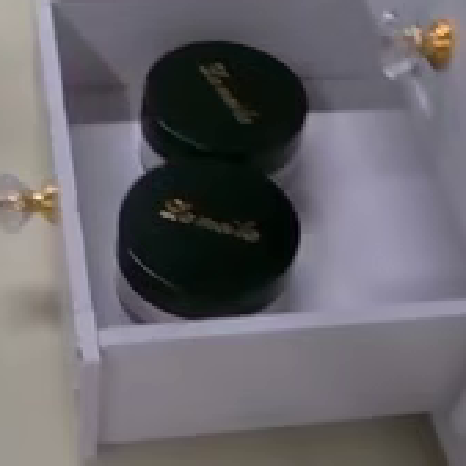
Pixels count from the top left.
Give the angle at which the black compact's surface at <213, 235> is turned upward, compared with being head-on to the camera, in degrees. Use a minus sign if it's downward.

38

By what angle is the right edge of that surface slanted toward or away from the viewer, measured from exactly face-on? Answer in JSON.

{"direction": "away", "degrees": 10}

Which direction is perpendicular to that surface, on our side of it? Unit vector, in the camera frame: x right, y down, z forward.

(0.16, -0.61, -0.77)

